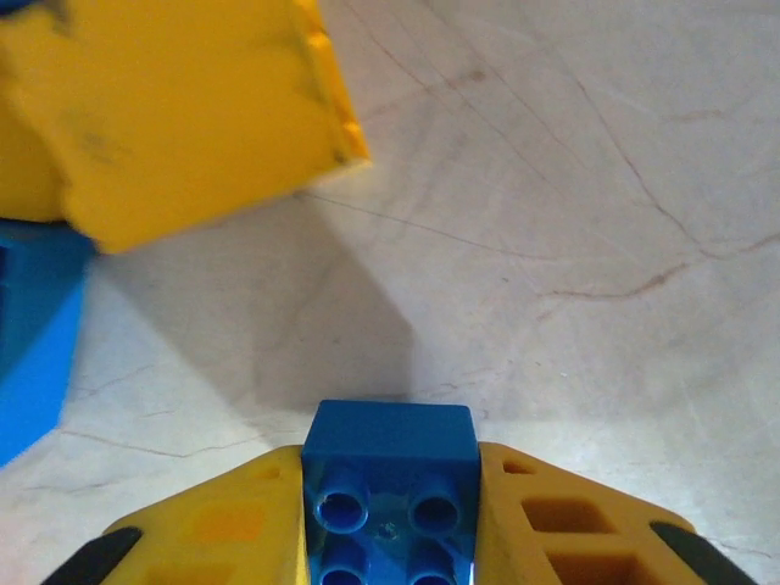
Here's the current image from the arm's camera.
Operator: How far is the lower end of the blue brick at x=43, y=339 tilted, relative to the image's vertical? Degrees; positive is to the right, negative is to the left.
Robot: -5
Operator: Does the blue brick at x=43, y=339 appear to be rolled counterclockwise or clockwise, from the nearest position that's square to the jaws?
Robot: CW
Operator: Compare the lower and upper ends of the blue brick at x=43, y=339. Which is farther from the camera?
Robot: the lower end
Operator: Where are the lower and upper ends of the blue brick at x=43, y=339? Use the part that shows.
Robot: x=33, y=462 and x=53, y=223
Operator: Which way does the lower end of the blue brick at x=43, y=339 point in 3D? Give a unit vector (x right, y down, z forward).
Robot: [-0.31, 0.89, 0.32]
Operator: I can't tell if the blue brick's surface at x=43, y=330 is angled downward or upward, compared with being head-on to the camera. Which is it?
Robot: down
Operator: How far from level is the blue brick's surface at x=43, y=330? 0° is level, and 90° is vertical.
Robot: 89°
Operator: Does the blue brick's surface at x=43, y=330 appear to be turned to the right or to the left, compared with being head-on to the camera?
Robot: right
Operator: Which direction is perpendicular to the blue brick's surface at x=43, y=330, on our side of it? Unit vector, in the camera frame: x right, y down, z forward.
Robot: [0.95, 0.32, 0.02]
